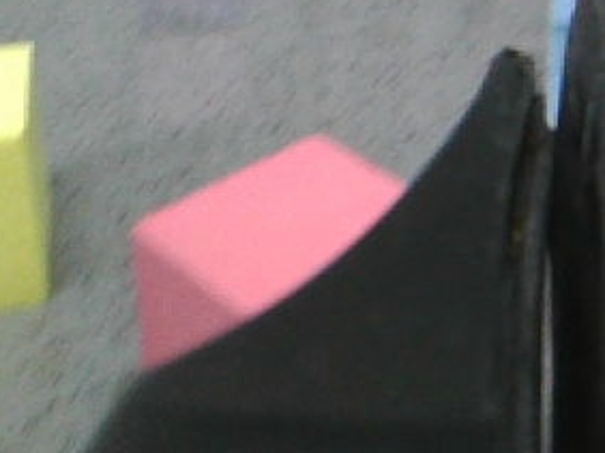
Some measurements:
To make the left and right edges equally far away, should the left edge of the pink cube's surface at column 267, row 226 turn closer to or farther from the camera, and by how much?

turn it closer to the camera by 6°

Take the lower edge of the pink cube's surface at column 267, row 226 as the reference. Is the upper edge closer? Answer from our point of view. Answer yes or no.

no

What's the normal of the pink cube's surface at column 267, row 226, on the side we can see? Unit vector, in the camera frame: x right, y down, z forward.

[-0.05, -0.81, -0.59]

